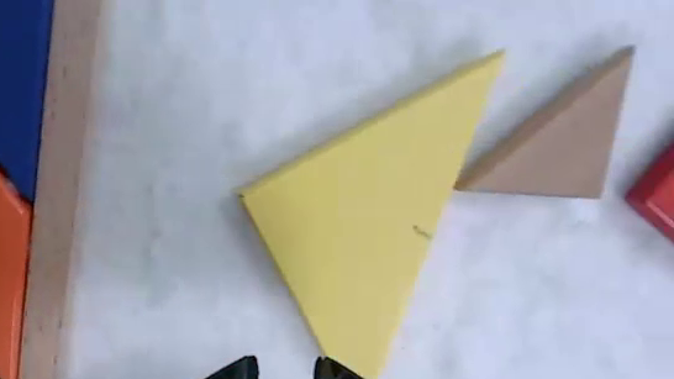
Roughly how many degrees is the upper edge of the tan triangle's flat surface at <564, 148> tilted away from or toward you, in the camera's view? Toward by 4°.
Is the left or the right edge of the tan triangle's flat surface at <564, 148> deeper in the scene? Right.
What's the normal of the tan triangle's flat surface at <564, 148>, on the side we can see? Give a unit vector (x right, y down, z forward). (0.09, 0.10, -0.99)
